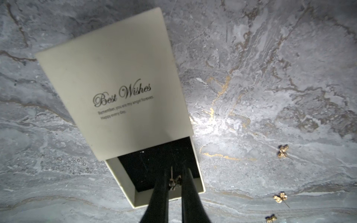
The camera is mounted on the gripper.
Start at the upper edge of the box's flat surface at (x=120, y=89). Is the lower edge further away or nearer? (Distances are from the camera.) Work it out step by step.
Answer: Normal (right, down, forward): (0.04, 0.39, -0.92)
Result: Further away
